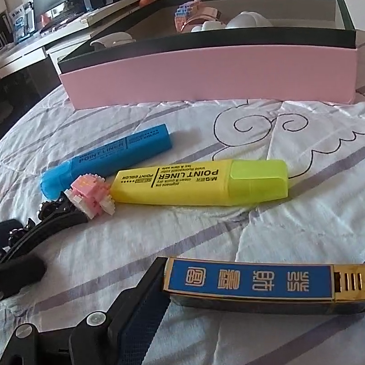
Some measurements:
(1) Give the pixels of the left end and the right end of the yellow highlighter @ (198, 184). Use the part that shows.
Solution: (110, 189) and (288, 180)
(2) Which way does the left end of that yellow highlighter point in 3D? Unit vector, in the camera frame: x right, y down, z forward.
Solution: x=-0.92, y=0.05, z=0.39
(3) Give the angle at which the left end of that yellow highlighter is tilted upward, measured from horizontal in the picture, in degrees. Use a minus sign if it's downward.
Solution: -3
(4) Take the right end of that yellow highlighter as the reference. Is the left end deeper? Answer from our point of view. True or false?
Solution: true
